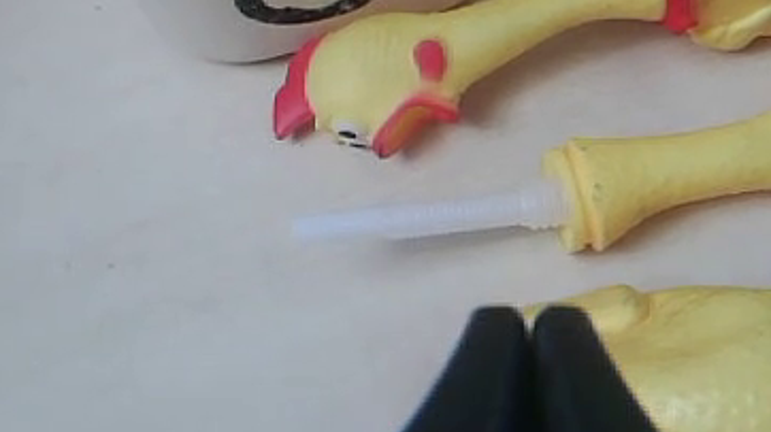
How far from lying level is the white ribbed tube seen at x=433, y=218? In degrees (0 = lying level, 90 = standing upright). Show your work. Ends: right x=569, y=204; left x=293, y=231
Axis, left to right (right, down, forward): (0.99, -0.09, -0.10)
Up: (-0.15, -0.48, -0.87)
Result: 1 degree
